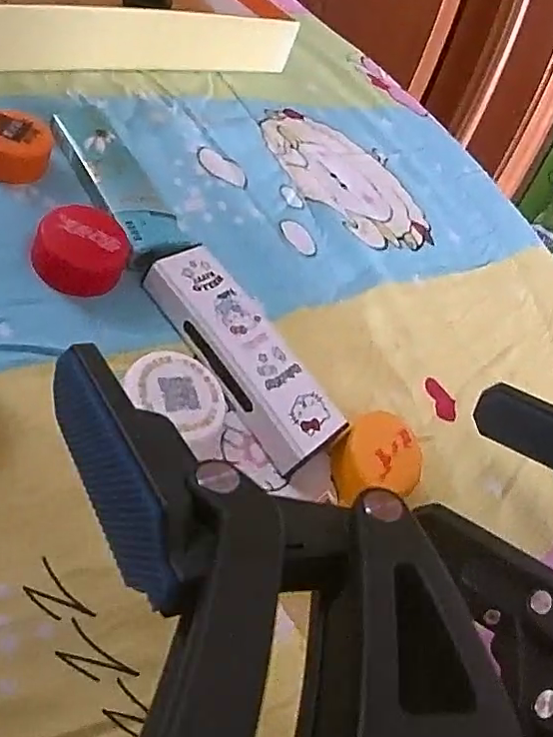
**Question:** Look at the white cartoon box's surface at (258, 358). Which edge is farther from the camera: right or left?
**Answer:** The right edge.

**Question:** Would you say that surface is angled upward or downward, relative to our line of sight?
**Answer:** Upward.

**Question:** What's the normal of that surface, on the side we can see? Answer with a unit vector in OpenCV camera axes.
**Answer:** [0.49, -0.56, -0.67]

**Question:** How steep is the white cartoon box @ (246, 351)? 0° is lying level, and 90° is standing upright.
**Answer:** 1°.

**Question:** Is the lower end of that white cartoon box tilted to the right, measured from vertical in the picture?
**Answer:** Yep.

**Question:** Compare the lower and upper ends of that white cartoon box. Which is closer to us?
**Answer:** The lower end.

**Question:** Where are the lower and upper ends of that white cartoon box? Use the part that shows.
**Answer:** (321, 455) and (164, 250)

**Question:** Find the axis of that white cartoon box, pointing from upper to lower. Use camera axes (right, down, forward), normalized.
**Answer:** [0.63, 0.75, -0.18]

